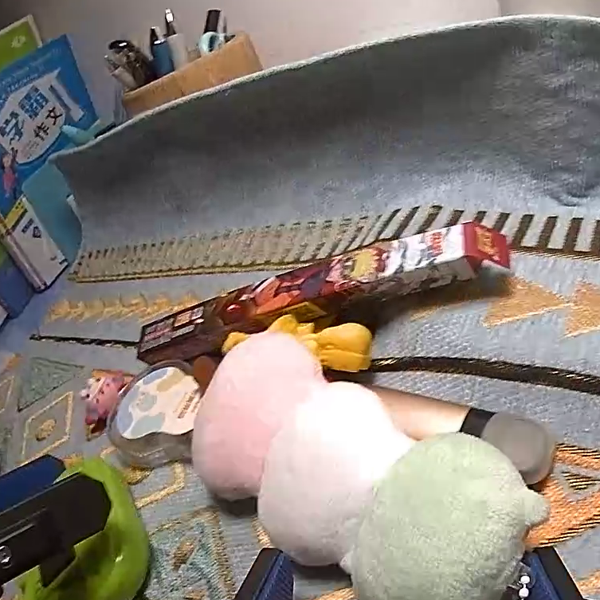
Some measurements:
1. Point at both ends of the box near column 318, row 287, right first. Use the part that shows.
column 506, row 240 and column 136, row 350
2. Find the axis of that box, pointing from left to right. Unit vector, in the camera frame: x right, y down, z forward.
x=0.85, y=-0.24, z=-0.47
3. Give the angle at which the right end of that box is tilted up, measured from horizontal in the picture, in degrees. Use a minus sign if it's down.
16
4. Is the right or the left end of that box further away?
The left end
